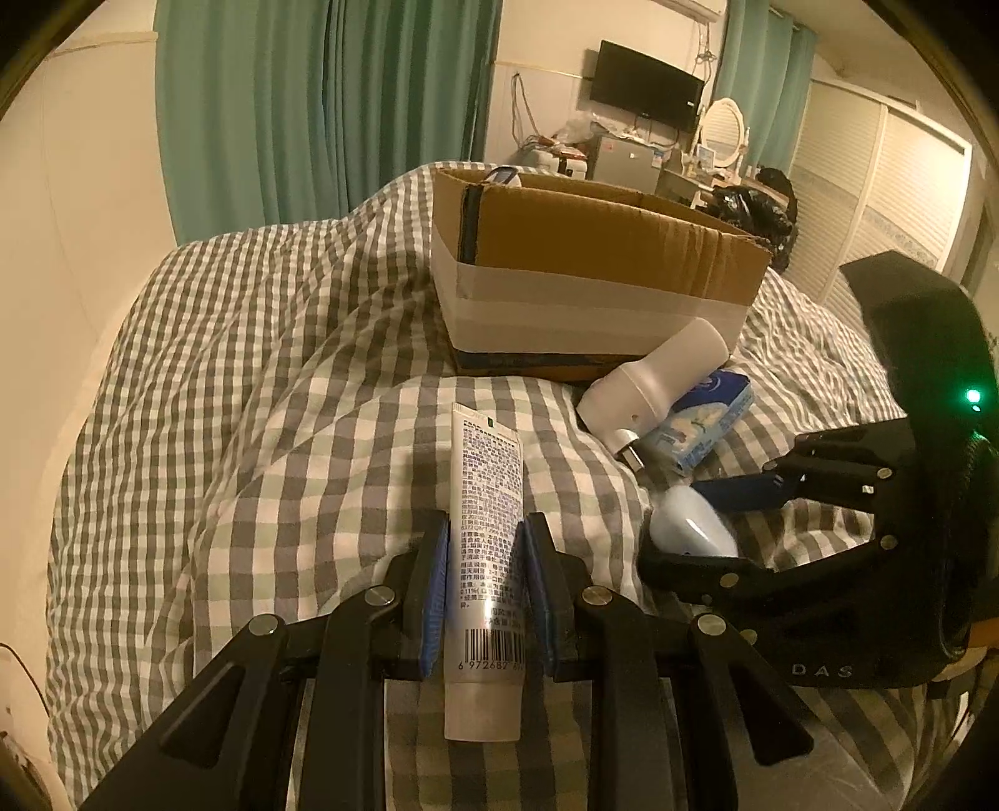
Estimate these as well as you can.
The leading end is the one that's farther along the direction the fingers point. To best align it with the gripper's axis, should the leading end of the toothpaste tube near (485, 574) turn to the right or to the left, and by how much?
turn it 1° to the left
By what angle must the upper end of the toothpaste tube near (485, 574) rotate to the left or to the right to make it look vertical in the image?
turn it 1° to the left
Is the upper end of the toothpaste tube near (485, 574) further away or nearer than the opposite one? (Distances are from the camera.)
further away
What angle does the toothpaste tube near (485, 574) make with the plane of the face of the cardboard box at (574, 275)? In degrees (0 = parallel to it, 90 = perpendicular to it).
77°
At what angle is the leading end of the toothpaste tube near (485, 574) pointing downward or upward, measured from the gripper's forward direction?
34° upward
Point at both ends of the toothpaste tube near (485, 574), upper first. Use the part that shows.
(487, 403) and (483, 742)
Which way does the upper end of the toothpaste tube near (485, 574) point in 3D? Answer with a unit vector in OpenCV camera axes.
(-0.01, -0.72, 0.69)
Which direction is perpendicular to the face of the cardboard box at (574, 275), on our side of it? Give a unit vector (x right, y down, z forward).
(0.19, 0.60, -0.77)
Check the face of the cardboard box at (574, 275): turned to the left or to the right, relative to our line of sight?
to the right
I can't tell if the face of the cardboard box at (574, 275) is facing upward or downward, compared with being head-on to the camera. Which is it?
downward
